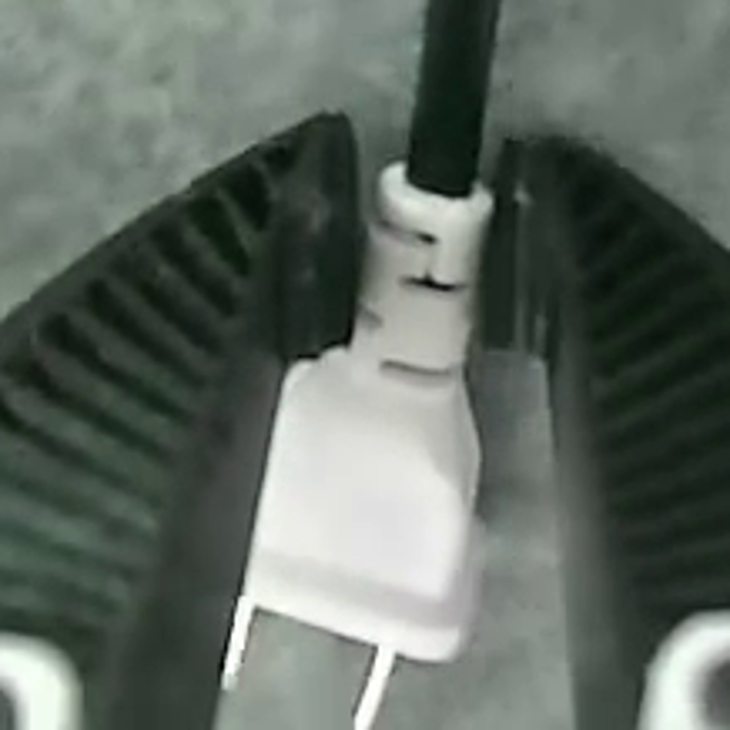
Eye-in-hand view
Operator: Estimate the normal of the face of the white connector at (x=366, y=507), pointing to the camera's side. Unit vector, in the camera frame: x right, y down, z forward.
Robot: (-0.23, 0.39, -0.89)
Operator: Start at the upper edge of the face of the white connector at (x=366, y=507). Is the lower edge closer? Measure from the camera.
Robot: nope
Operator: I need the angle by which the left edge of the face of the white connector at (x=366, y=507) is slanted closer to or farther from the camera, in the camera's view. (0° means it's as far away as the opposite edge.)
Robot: 15 degrees farther from the camera
